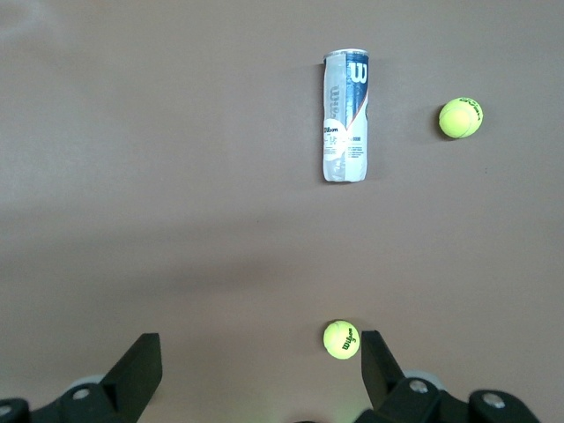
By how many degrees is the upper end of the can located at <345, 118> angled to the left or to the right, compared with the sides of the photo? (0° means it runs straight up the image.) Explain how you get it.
Ends: upper <344, 49>; lower <346, 181>
Result: To the left by 1 deg.
